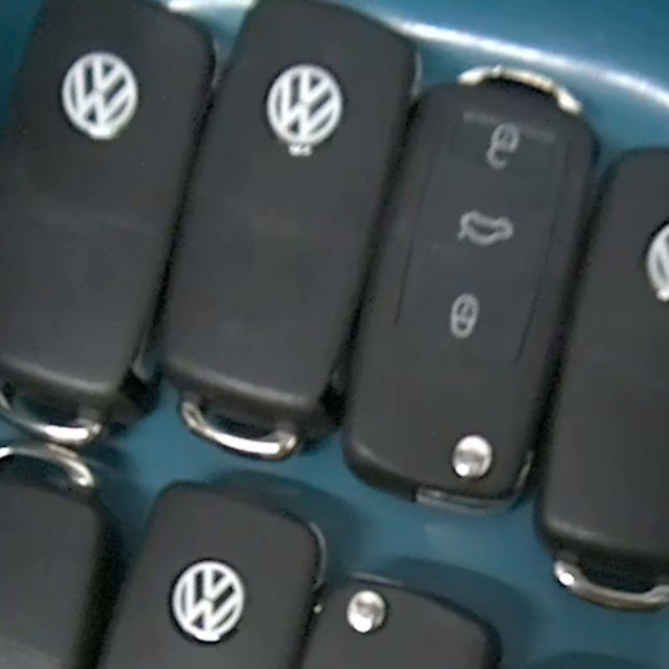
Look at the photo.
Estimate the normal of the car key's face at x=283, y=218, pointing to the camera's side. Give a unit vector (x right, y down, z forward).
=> x=-0.19, y=-0.36, z=-0.91
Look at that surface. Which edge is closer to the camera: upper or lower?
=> the lower edge
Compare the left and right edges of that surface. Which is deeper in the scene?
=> the left edge
